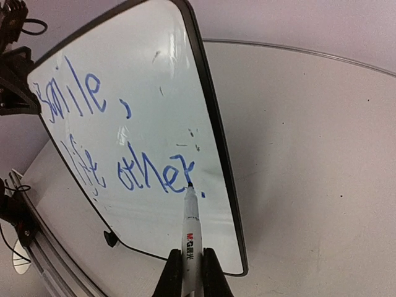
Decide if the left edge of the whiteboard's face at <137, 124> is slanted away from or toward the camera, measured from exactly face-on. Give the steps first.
Normal (right, down, forward): x=-0.36, y=0.54, z=-0.77
Result: away from the camera
